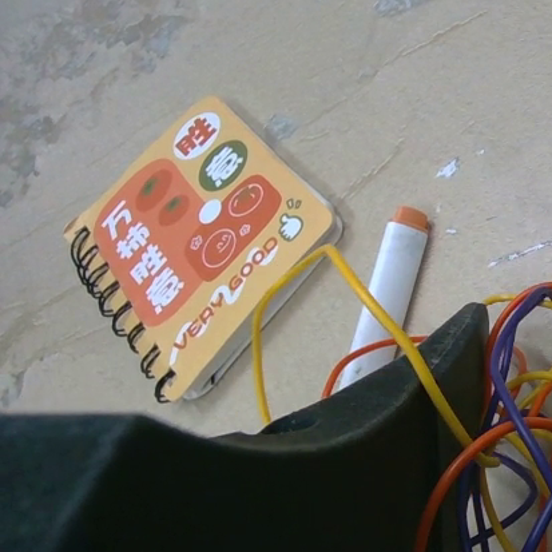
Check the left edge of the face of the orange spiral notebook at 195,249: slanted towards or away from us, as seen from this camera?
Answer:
Away from us.
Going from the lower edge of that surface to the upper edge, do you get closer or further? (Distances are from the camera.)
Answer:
Further.
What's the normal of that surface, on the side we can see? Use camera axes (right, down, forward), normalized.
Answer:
x=-0.66, y=-0.34, z=-0.67
